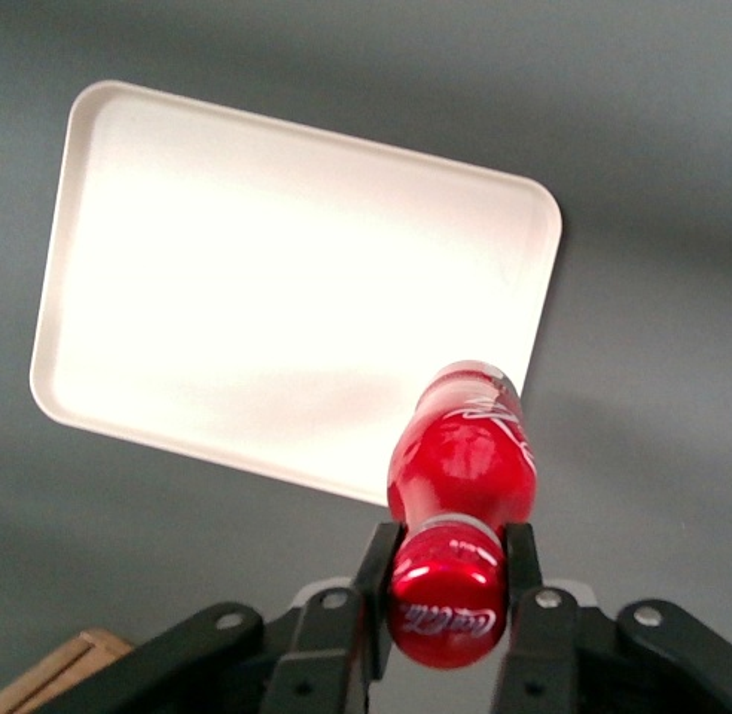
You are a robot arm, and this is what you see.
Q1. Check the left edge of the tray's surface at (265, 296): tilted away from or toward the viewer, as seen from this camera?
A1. Away

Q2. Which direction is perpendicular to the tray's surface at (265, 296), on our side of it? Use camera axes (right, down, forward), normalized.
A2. x=-0.23, y=0.11, z=-0.97

